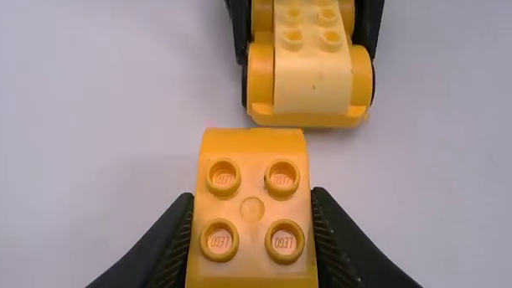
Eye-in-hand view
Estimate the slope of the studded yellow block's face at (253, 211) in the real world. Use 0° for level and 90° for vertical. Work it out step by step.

Normal (right, down, forward): [0.02, -0.43, -0.90]
Up: [-0.01, -0.49, -0.87]
Result: 4 degrees

